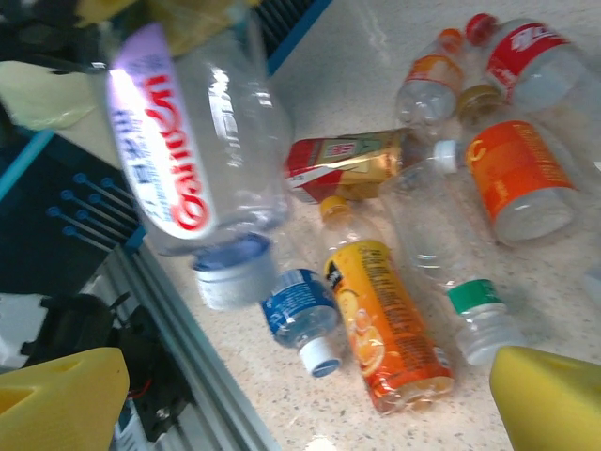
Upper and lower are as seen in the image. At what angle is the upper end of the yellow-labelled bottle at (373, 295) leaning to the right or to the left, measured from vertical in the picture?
left by 22°
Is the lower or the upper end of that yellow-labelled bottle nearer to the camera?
lower
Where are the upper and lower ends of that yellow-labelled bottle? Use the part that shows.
(333, 195) and (418, 408)
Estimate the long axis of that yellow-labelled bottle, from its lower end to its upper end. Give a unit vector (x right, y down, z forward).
(-0.19, -0.69, 0.70)
